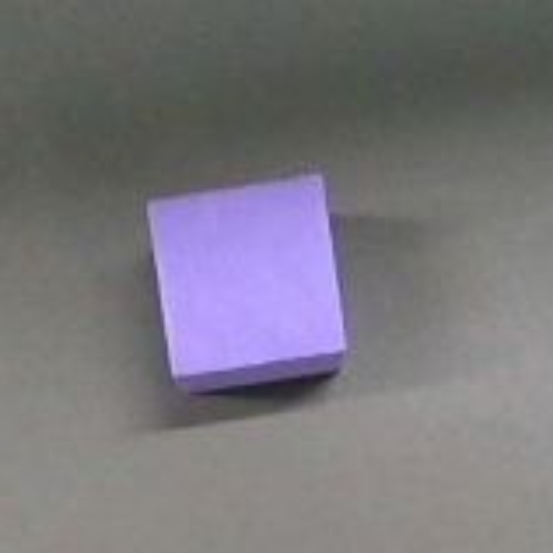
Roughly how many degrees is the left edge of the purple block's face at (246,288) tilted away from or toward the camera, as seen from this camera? away from the camera by 3°
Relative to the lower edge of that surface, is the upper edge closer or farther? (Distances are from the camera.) farther
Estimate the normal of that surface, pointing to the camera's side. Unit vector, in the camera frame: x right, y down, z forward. [-0.03, -0.16, -0.99]
